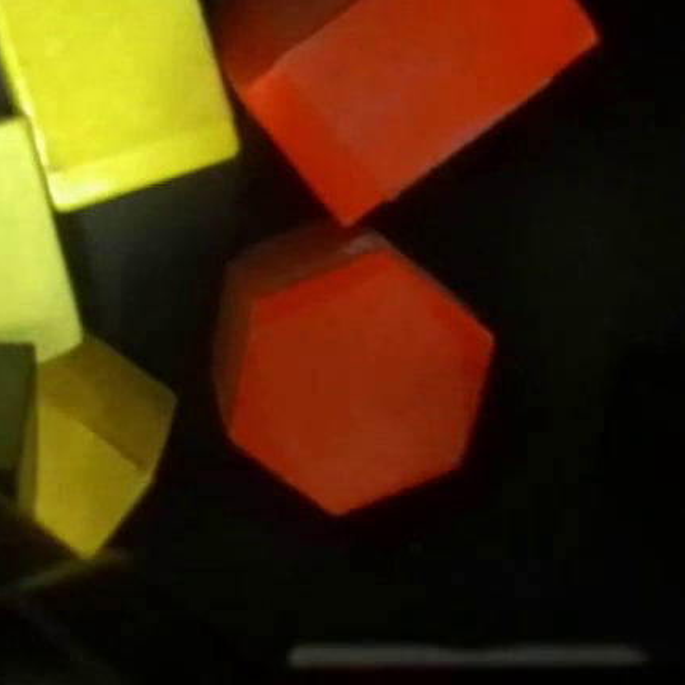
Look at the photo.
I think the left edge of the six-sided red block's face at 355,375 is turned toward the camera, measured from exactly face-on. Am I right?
yes
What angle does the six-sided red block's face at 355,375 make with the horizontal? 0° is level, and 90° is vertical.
4°
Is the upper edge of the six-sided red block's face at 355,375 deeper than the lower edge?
no
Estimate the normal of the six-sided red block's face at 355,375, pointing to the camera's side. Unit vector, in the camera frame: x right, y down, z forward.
x=0.19, y=0.34, z=-0.92
